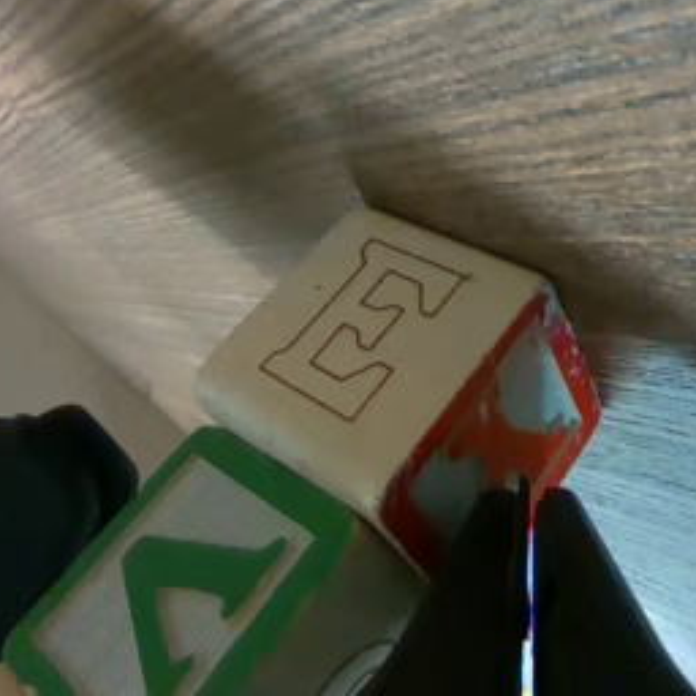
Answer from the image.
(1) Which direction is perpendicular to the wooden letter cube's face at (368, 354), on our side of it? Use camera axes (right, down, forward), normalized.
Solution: x=-0.41, y=-0.56, z=-0.72
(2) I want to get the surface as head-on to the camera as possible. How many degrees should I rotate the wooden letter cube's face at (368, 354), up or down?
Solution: turn it down by 37°
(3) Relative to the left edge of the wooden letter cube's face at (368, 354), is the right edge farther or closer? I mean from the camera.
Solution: closer
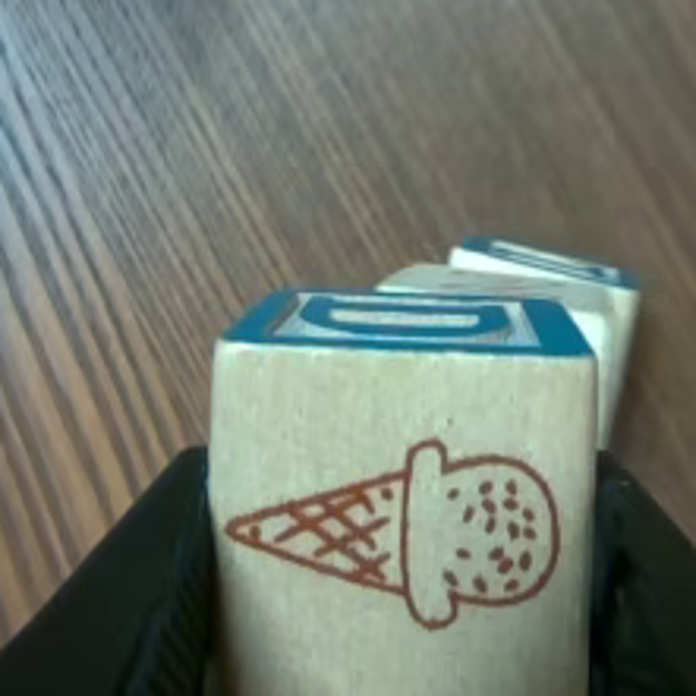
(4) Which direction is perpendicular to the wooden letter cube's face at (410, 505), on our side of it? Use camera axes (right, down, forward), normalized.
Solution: x=-0.14, y=0.17, z=-0.98
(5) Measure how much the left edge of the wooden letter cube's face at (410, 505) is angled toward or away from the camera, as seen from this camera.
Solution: away by 5°
